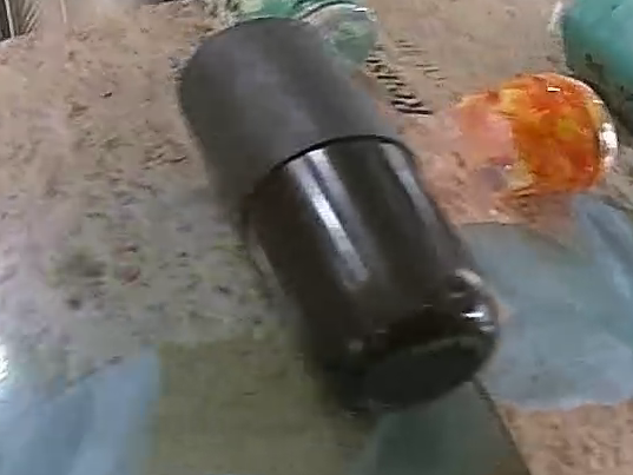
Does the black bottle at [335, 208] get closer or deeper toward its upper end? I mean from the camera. deeper
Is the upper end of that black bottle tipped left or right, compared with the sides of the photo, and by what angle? 29 degrees left
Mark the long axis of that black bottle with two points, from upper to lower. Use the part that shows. [226, 28] and [432, 399]
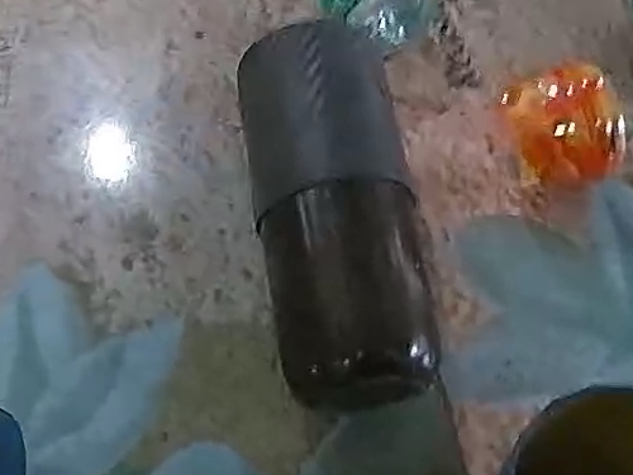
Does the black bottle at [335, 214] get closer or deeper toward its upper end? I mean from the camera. deeper
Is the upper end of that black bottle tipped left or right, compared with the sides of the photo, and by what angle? 11 degrees left
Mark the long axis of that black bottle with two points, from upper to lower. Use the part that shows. [298, 22] and [373, 406]
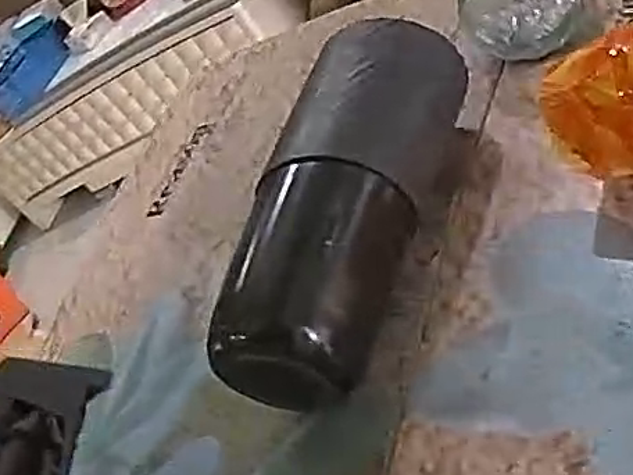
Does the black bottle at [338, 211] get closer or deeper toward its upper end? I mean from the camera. deeper
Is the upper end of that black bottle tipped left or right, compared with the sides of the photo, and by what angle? 21 degrees right
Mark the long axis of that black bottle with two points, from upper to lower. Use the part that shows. [419, 24] and [273, 405]
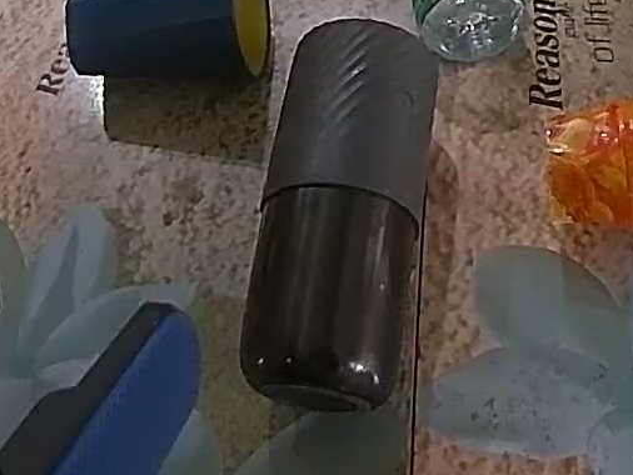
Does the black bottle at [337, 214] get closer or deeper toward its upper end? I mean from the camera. deeper
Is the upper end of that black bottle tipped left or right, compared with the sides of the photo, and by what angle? 6 degrees right
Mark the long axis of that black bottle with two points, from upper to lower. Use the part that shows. [362, 18] and [320, 411]
